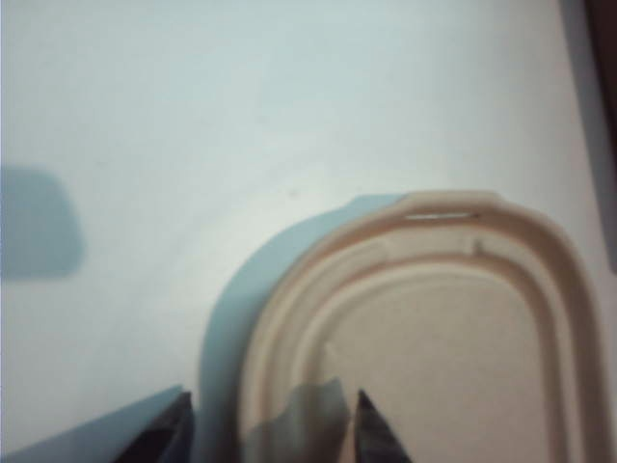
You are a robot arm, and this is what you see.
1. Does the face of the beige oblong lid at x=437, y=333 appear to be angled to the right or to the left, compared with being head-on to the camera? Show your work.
Normal (right, down, forward): x=0.38, y=-0.06, z=-0.92
Result: to the right
